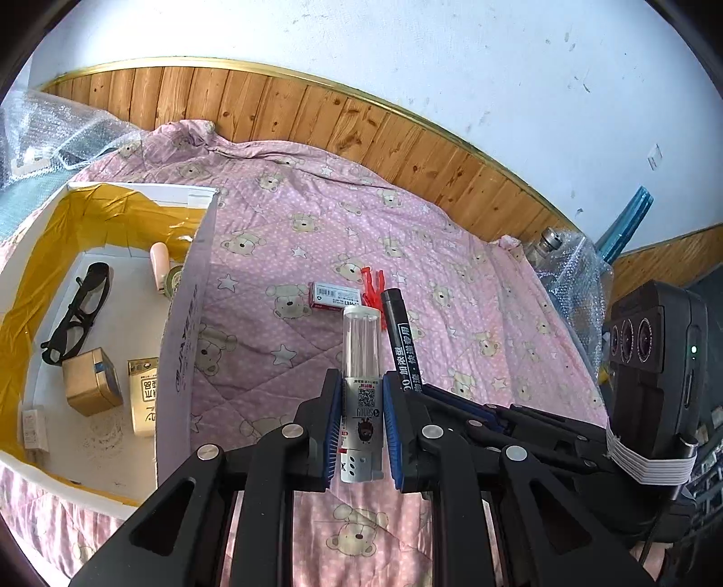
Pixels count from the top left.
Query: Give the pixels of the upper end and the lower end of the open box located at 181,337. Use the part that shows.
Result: 219,193 and 175,485
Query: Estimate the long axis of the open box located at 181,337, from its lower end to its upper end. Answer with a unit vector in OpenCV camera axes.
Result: (-0.14, -0.83, 0.54)
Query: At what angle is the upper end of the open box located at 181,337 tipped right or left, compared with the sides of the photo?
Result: 8° right.
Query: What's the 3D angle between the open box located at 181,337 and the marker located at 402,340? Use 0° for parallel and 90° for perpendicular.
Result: 10°.
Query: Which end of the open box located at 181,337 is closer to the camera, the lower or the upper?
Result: The lower end.
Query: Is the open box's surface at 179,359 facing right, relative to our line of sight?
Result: Yep.
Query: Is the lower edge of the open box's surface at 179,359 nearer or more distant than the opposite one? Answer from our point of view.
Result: More distant.
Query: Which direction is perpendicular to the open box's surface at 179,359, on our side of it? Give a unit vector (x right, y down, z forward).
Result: (0.91, 0.11, 0.41)
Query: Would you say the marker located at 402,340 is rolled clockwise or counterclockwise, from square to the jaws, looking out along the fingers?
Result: Counterclockwise.
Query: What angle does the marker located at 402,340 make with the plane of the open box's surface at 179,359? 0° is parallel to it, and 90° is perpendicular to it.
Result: 5°.
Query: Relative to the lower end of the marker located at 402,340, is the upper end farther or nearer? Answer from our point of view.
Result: Farther.
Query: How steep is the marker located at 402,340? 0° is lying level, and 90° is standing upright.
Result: 15°.
